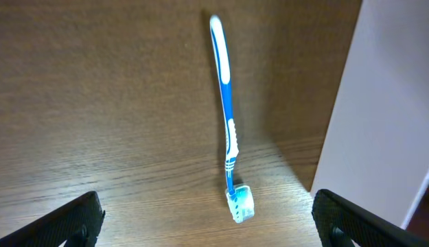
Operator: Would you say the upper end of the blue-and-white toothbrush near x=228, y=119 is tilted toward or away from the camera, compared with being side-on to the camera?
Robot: toward
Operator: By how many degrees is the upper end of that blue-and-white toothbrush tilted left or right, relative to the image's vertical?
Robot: 6° left
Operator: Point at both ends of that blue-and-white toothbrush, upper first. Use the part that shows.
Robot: x=217, y=14 and x=238, y=222
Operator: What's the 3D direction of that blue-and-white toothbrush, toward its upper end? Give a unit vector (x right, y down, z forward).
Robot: (-0.12, -0.92, -0.36)
